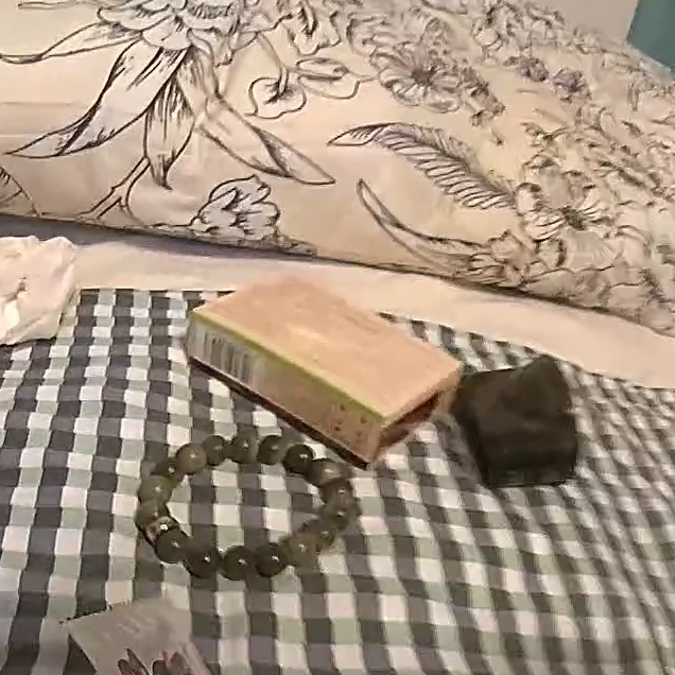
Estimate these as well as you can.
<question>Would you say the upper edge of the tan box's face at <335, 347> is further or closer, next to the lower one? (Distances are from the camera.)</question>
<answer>further</answer>
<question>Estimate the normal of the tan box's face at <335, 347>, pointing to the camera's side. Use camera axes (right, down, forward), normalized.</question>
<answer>x=0.22, y=-0.83, z=-0.51</answer>
